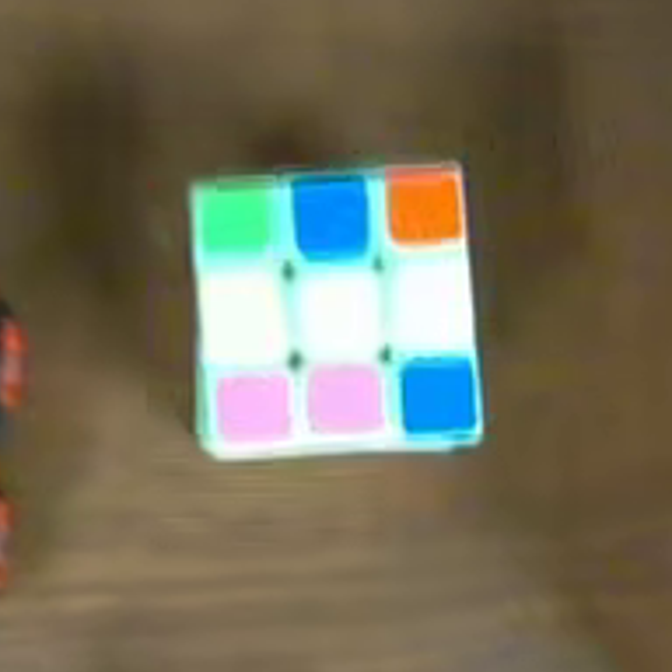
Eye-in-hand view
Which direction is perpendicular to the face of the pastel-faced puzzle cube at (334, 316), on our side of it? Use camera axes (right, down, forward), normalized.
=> (0.11, -0.09, -0.99)
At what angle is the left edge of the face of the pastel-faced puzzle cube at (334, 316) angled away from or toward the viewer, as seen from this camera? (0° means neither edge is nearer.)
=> 6 deg toward
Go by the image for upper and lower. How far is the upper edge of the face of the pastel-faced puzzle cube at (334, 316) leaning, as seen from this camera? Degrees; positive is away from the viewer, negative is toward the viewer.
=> 6
